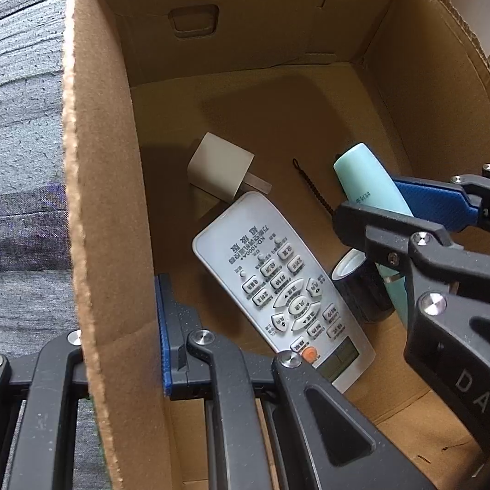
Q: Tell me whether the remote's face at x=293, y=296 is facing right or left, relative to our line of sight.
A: right
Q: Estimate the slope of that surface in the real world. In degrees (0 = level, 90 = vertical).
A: 7 deg
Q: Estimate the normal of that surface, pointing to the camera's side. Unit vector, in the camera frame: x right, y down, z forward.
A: [0.24, -0.06, -0.97]
